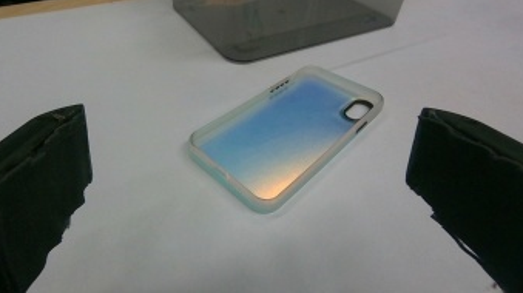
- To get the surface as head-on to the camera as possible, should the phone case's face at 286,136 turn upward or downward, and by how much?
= turn it 47 degrees downward
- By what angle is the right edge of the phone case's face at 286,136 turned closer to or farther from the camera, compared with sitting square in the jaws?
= 2 degrees farther from the camera
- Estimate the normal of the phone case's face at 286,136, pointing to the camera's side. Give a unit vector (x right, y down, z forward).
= x=0.12, y=-0.70, z=-0.70
